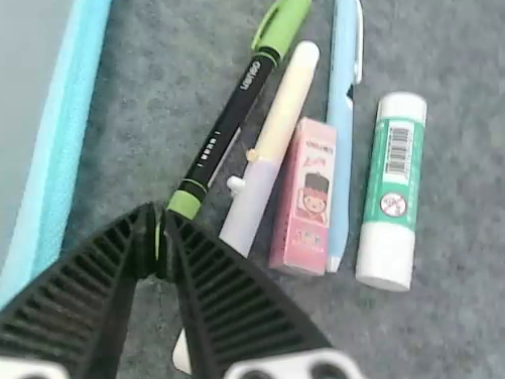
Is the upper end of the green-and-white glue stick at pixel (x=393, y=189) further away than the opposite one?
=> Yes
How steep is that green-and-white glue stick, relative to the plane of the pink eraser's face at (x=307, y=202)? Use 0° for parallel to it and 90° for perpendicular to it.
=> 2°
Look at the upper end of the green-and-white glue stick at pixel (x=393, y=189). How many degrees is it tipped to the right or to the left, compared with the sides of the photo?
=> 7° right
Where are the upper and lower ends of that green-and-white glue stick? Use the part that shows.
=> (x=404, y=92) and (x=381, y=289)
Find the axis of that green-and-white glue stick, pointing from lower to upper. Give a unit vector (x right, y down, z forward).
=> [0.22, -0.93, 0.30]
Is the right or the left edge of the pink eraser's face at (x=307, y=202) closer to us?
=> Left
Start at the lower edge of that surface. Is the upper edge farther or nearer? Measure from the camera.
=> Farther
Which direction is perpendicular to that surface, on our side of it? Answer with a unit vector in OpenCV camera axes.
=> [0.34, -0.25, -0.91]
